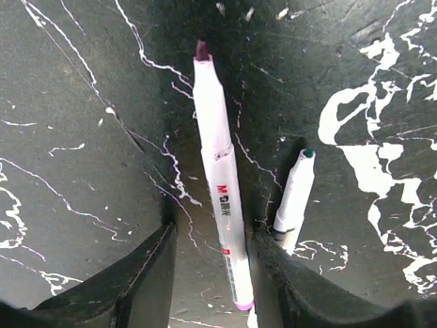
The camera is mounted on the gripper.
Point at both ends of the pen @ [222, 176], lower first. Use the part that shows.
[243, 310] and [200, 41]
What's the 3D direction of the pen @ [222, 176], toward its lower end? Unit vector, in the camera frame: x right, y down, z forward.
(0.13, 0.76, 0.63)
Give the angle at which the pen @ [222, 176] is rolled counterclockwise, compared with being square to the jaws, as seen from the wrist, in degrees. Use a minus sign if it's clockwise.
7
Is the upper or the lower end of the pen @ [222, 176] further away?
Lower.
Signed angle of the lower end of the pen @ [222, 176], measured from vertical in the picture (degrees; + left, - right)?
-9
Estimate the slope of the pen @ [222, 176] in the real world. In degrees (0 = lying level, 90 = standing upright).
4°.
